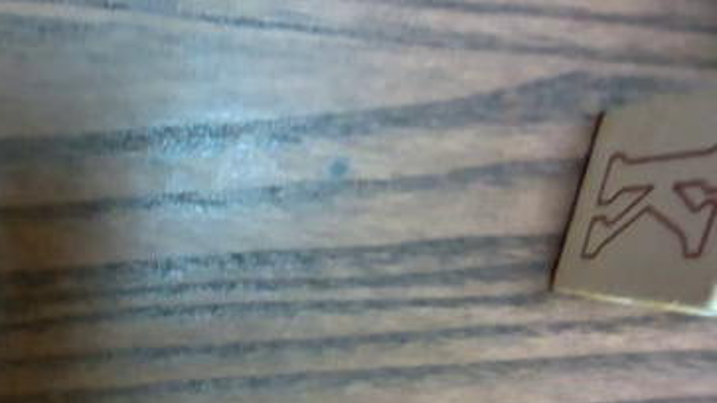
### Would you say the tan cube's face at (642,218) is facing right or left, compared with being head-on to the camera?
left

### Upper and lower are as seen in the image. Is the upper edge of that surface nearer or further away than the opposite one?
further away

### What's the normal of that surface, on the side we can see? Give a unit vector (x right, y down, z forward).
(-0.90, -0.22, -0.38)

